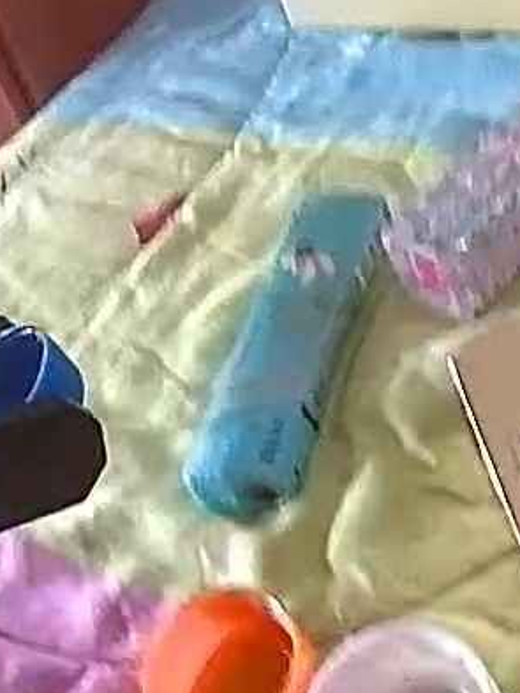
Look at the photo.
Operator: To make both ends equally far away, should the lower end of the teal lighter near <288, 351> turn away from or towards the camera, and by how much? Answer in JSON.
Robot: {"turn": "away", "degrees": 39}
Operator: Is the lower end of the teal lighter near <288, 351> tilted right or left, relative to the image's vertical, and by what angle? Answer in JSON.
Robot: {"direction": "left", "degrees": 20}
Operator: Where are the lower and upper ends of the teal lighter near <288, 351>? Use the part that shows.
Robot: <232, 521> and <352, 184>
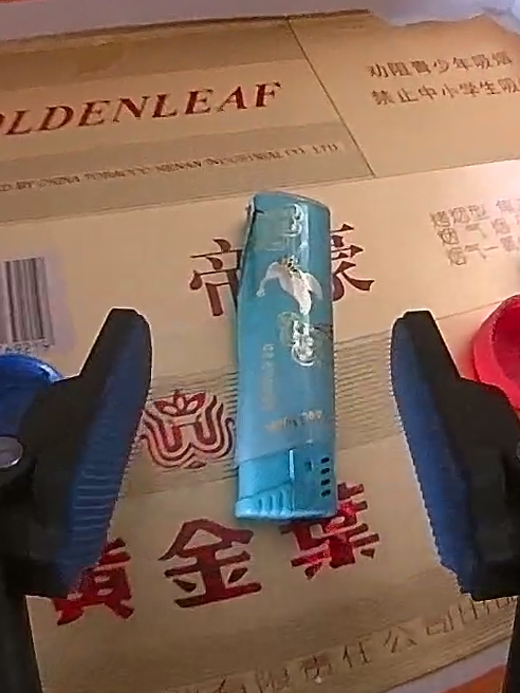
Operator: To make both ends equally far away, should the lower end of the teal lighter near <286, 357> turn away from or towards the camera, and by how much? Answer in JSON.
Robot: {"turn": "away", "degrees": 21}
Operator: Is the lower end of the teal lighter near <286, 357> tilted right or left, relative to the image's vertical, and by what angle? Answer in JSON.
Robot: {"direction": "right", "degrees": 1}
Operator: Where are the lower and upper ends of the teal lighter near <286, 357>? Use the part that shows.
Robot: <288, 520> and <283, 192>
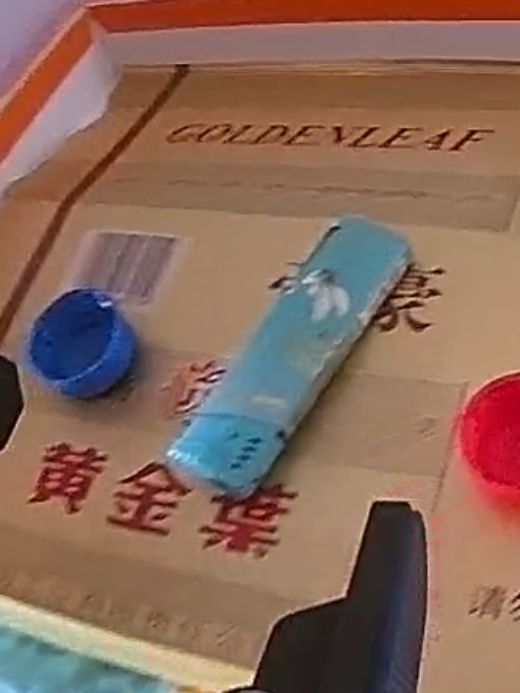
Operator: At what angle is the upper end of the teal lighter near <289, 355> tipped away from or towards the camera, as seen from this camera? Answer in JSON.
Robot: {"direction": "away", "degrees": 20}
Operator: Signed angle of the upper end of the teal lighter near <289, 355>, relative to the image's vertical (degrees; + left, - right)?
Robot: -34
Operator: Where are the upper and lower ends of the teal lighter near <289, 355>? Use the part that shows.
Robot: <383, 220> and <198, 491>
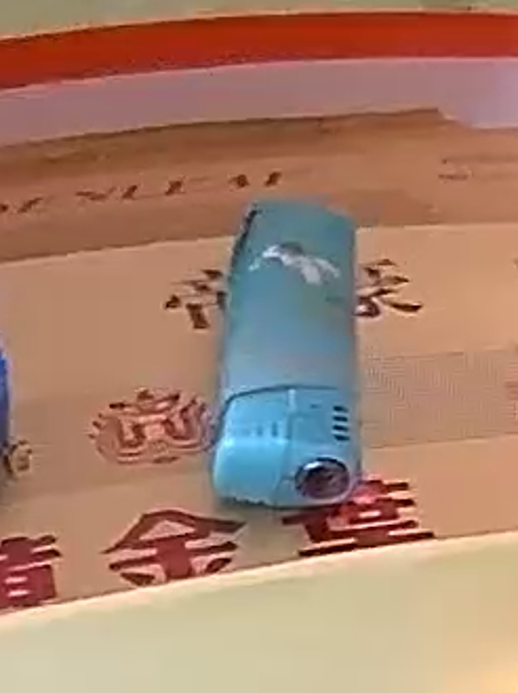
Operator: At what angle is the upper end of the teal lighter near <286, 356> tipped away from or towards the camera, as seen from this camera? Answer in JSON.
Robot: {"direction": "away", "degrees": 56}
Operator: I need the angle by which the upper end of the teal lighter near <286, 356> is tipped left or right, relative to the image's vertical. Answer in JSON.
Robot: {"direction": "right", "degrees": 2}
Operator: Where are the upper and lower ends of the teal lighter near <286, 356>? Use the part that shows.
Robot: <294, 199> and <281, 515>
